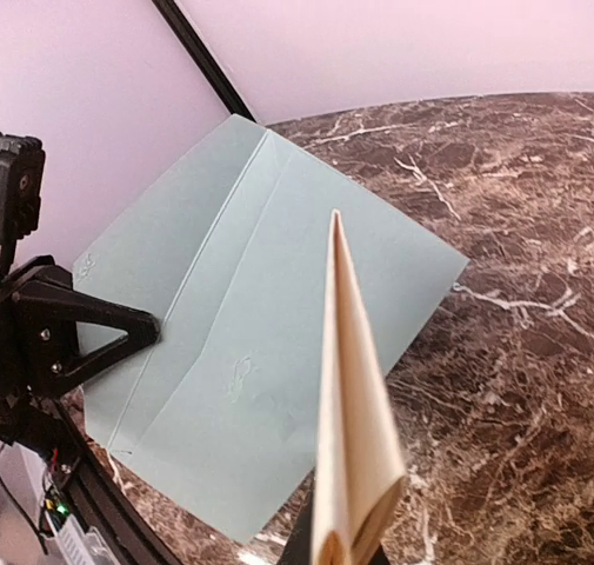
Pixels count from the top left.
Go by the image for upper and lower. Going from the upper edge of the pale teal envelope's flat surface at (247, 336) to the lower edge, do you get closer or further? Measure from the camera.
further
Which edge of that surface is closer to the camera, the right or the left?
the right edge
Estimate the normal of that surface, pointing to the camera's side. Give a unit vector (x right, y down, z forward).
x=-0.14, y=0.16, z=-0.98
